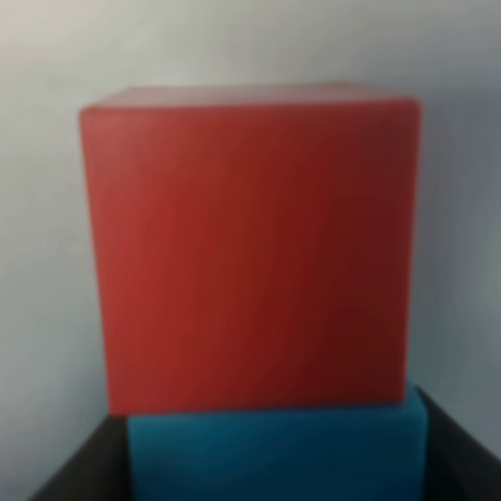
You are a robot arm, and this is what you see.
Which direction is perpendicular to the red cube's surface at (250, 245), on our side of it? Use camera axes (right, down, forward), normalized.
[0.03, 0.31, -0.95]
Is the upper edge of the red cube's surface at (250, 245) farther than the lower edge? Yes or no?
no
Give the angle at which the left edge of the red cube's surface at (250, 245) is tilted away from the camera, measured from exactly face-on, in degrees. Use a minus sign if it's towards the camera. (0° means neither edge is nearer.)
-2
